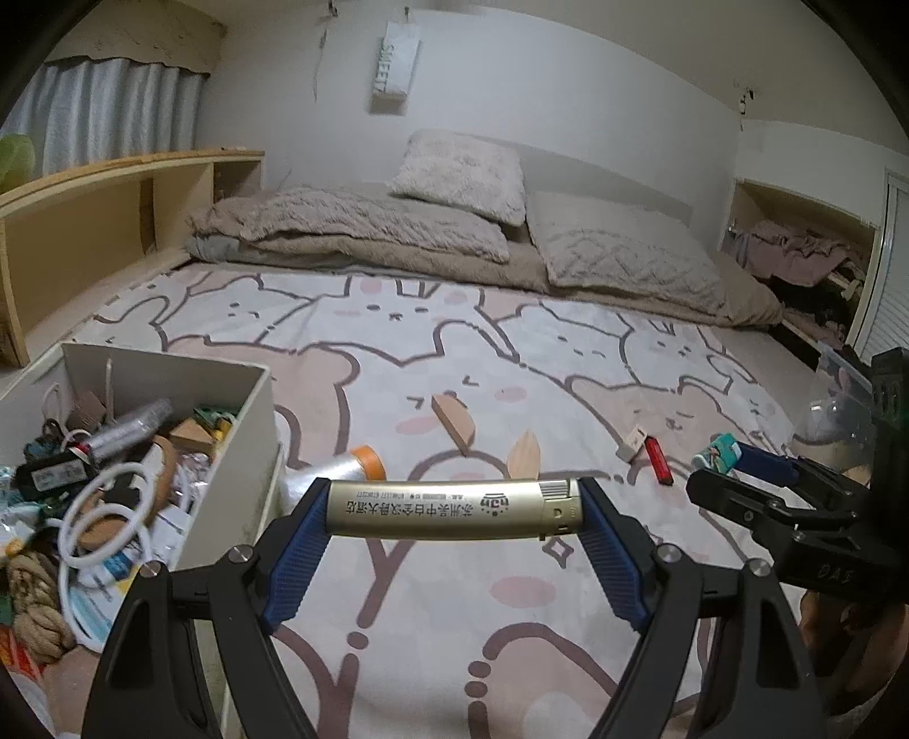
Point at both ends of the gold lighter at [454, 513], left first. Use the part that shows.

[326, 507] and [582, 507]

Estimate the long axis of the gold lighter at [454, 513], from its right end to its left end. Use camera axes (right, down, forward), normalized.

(-1.00, 0.02, 0.04)

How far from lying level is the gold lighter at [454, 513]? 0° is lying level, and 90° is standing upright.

9 degrees

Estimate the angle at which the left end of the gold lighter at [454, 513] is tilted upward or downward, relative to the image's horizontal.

0 degrees

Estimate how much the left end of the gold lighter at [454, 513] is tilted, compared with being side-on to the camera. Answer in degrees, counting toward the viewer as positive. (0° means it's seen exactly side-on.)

-3

